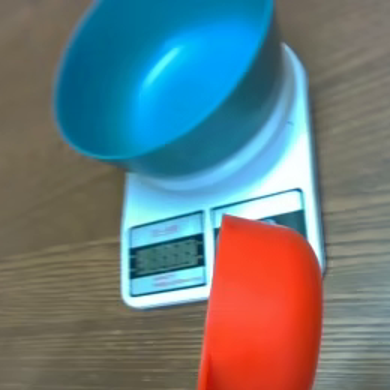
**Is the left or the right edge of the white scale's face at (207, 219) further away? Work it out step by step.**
Normal (right, down, forward): (-0.49, -0.34, -0.80)
Result: Left.

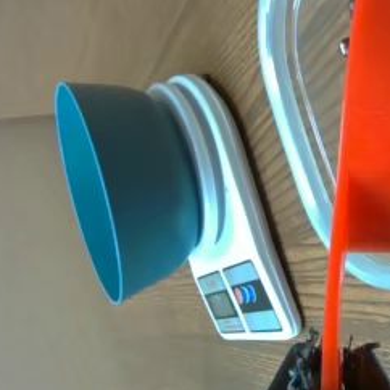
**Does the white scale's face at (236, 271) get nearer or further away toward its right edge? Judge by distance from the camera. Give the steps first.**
Normal (right, down, forward): (-0.89, 0.29, -0.34)
Result: Nearer.

